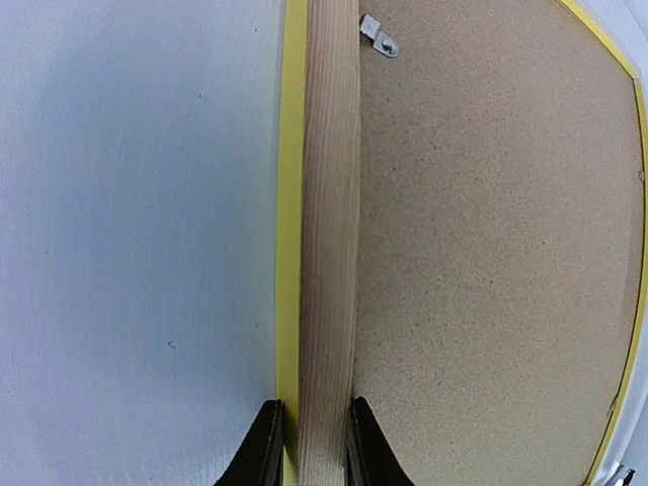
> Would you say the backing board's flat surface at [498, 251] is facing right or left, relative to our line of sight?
right
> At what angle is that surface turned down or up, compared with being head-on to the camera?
down by 6 degrees
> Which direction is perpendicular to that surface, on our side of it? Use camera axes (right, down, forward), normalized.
[0.32, 0.05, -0.94]
